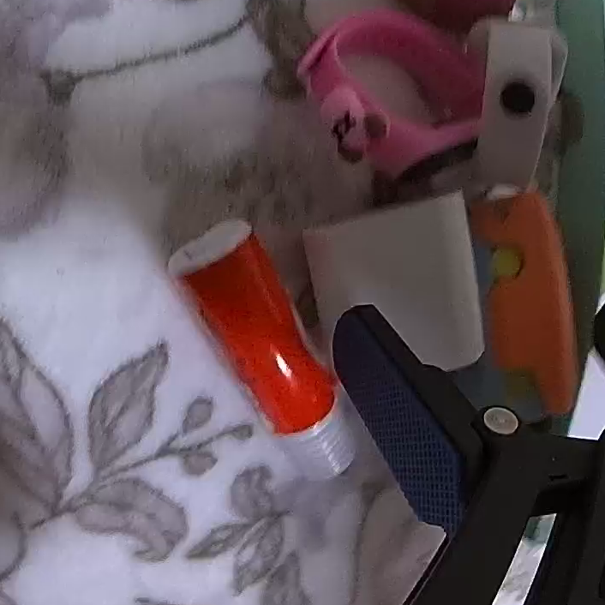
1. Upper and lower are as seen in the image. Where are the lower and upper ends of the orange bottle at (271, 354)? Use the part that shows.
(336, 475) and (203, 233)
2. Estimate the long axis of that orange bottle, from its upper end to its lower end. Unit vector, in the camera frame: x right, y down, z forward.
x=0.41, y=0.78, z=0.47
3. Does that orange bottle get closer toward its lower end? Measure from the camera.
No.
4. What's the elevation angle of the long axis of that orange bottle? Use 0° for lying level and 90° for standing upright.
8°.
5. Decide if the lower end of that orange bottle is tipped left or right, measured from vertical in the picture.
Right.
